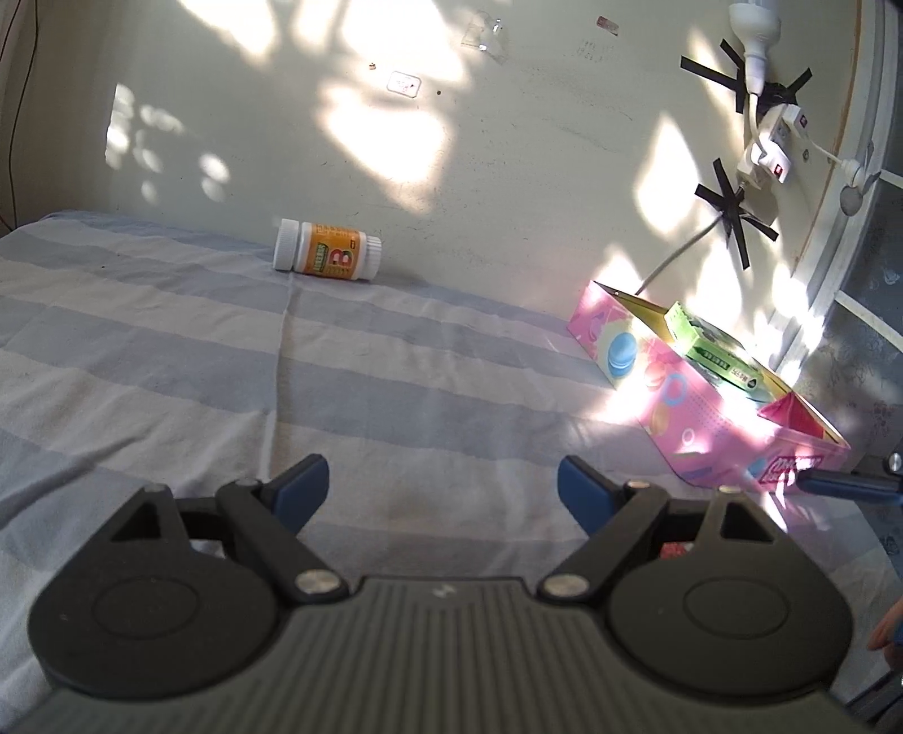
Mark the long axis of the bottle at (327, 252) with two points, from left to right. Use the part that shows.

(275, 244) and (380, 261)

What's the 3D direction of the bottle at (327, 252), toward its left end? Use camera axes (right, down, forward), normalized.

(-0.88, -0.08, -0.46)

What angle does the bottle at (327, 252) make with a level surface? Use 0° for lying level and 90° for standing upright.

0°

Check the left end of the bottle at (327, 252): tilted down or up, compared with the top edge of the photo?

Up

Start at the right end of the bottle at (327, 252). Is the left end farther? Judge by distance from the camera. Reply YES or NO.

NO

